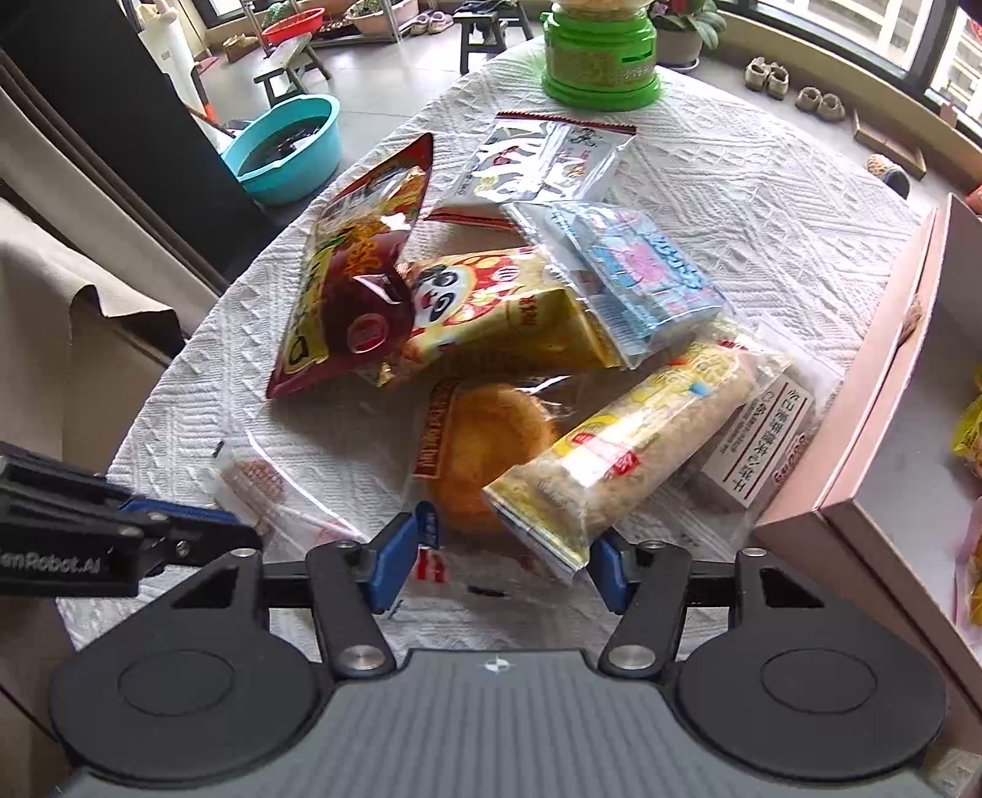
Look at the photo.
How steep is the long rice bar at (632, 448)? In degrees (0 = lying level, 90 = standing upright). 14°
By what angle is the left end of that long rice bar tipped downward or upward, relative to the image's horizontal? 39° down
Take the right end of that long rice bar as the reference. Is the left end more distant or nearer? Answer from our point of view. nearer
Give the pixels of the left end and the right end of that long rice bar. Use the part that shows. (513, 540) and (745, 351)
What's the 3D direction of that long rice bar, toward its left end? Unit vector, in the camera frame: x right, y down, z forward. x=-0.80, y=0.50, z=-0.33
